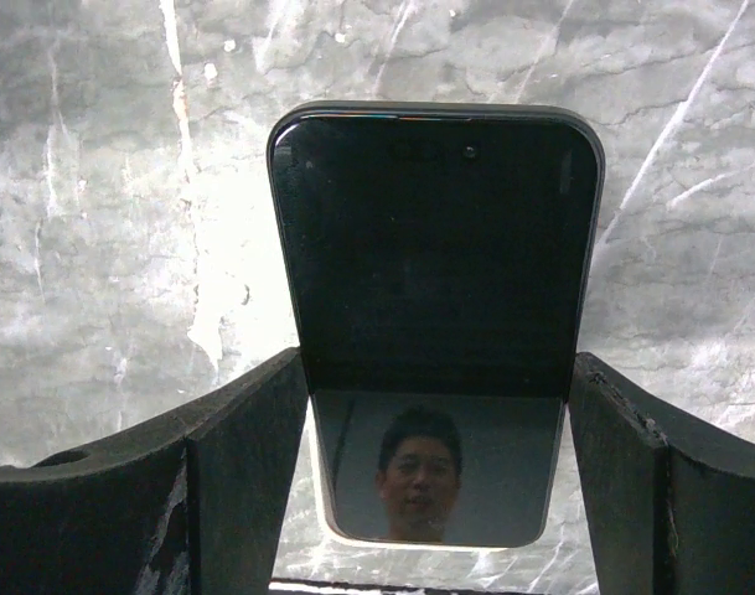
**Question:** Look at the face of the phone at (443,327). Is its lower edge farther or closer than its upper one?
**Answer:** Farther

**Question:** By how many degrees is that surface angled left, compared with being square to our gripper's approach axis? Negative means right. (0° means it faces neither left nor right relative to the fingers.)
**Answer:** 3

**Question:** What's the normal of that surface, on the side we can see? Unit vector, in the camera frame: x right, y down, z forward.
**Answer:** [-0.19, 0.52, -0.83]

